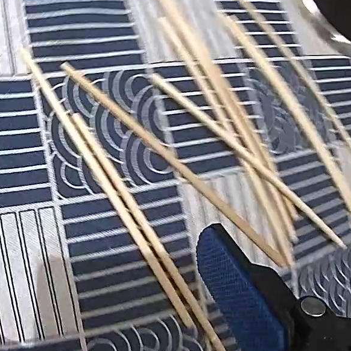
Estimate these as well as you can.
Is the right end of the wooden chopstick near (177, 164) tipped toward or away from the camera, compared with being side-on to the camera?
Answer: away from the camera
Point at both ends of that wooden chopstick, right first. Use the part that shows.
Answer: (285, 267) and (62, 64)
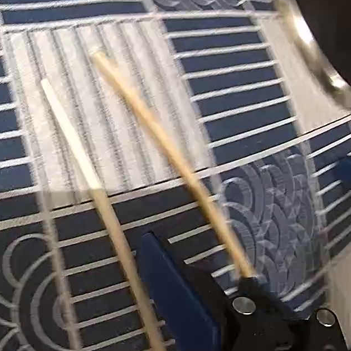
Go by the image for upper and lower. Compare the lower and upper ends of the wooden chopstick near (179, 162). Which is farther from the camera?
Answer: the lower end
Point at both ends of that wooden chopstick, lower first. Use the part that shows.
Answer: (250, 279) and (93, 52)
